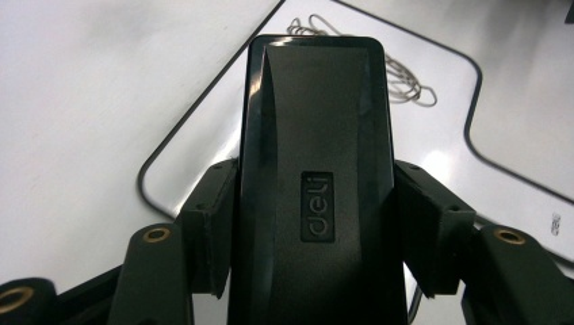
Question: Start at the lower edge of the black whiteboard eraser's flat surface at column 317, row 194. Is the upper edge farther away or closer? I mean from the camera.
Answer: Farther away

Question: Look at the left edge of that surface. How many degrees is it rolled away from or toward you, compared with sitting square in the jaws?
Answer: 2 deg toward

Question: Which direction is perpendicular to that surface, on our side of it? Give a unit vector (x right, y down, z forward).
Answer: x=0.03, y=-0.30, z=-0.95

